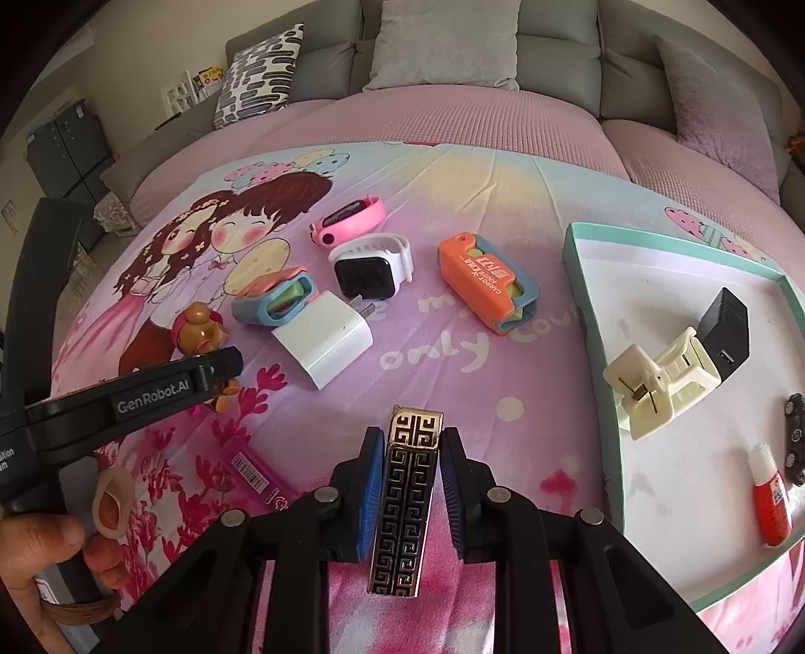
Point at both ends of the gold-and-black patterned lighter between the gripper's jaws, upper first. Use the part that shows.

[418, 409] and [390, 596]

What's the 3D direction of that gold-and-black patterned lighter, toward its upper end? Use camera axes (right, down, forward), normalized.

x=0.14, y=-0.91, z=0.39

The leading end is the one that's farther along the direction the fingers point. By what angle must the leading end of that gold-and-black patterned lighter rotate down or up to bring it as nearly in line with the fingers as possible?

Turn it down by 57 degrees.

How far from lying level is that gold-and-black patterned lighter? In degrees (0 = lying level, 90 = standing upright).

11 degrees.

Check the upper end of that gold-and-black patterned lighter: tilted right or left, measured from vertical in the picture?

Right.

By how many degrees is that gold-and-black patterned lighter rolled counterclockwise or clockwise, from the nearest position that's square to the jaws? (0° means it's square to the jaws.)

Clockwise by 9 degrees.

